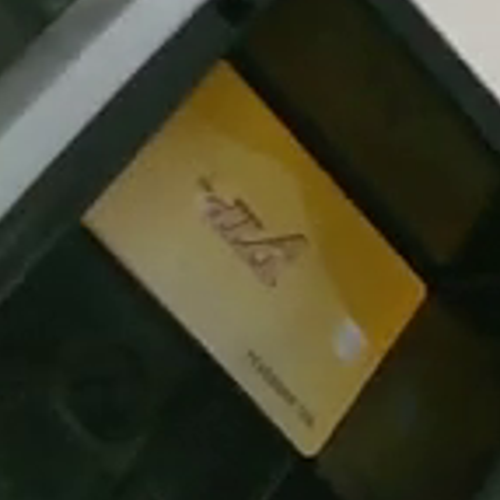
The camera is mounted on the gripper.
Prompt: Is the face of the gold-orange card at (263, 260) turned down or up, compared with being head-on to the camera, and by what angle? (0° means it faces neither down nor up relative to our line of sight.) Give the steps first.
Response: Normal (right, down, forward): (0.42, -0.07, -0.90)
Result: 4 degrees up

